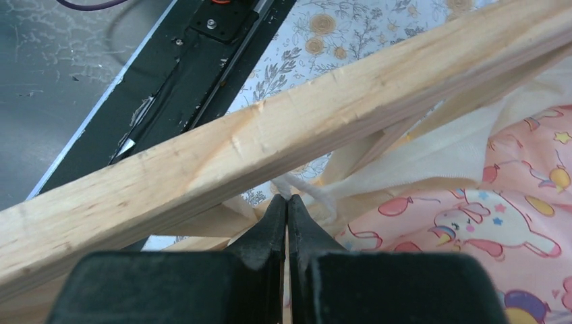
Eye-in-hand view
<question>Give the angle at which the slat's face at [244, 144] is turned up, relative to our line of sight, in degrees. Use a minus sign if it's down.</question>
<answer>18</answer>
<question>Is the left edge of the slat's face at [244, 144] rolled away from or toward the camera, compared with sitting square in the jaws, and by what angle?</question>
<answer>toward by 2 degrees</answer>
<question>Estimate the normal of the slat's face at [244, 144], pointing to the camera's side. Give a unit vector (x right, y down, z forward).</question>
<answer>(0.01, -0.25, -0.97)</answer>
